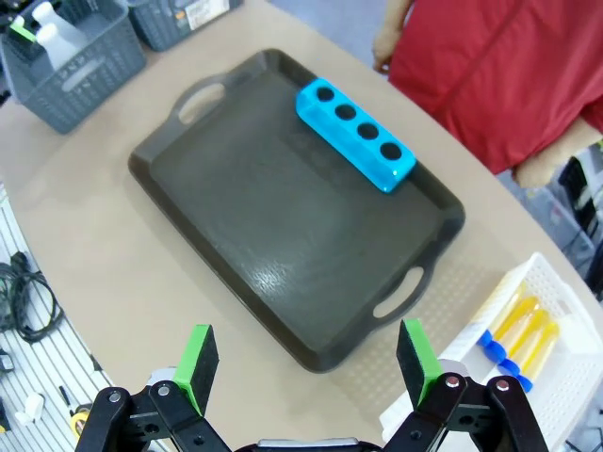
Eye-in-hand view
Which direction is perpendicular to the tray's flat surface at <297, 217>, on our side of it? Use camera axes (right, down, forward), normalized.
(0.00, -0.27, -0.96)
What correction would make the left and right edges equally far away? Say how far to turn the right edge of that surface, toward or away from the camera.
Turn it 1° away from the camera
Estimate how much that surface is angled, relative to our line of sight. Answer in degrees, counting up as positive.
17
